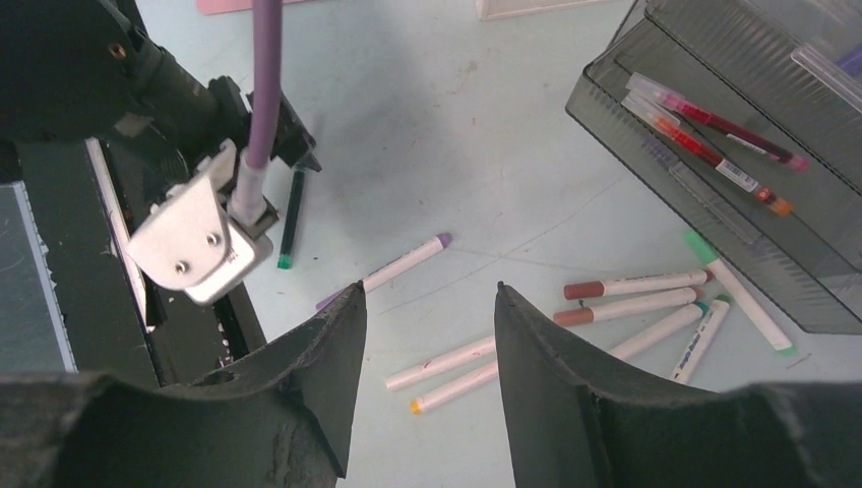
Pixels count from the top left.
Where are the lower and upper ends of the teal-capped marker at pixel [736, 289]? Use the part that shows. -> [792, 355] and [687, 232]
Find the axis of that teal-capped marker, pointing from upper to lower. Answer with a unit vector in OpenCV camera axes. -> (0.55, 0.80, -0.23)
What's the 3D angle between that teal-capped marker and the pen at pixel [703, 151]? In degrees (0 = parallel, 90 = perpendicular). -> 15 deg
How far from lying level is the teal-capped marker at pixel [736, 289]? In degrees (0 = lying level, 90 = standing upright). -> 3 deg
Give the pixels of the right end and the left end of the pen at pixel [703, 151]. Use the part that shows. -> [789, 213] and [626, 97]
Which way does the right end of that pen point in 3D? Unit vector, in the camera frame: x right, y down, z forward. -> (0.75, 0.64, -0.18)
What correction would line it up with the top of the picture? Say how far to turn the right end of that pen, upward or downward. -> turn it 36 deg upward
